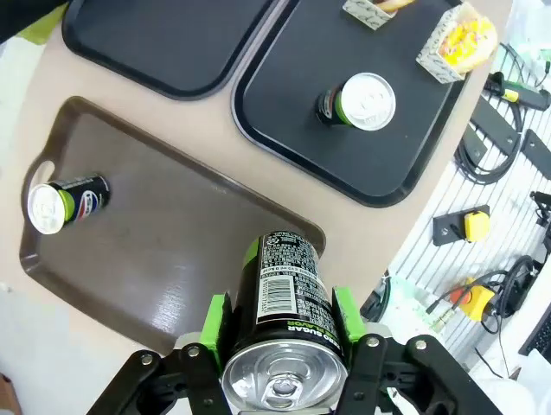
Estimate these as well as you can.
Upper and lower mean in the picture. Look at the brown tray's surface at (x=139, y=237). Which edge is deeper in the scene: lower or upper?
The lower edge.

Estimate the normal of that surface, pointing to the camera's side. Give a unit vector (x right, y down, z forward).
[0.08, 0.25, -0.97]

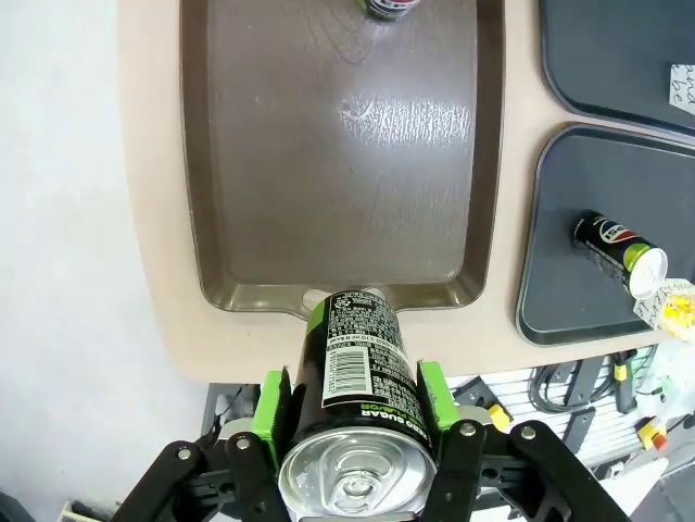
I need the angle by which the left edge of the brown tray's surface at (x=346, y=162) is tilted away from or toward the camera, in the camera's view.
1 deg toward the camera.

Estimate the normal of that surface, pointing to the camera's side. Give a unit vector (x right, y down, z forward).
[0.03, 0.39, -0.92]

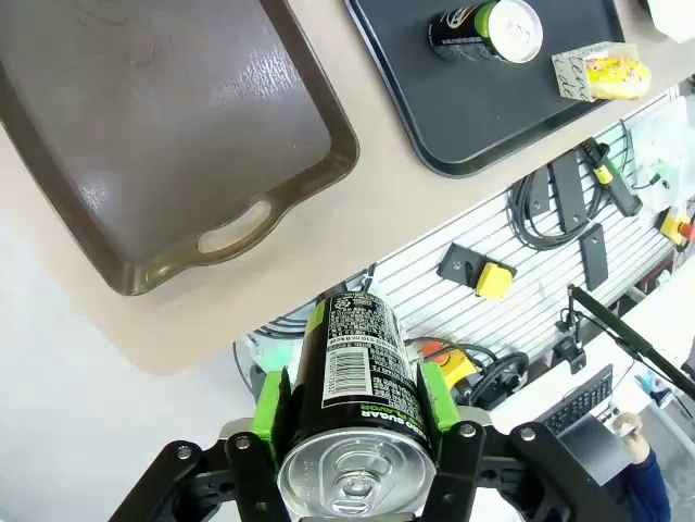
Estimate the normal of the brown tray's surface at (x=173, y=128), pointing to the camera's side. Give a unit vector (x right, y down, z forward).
[0.21, 0.45, -0.87]

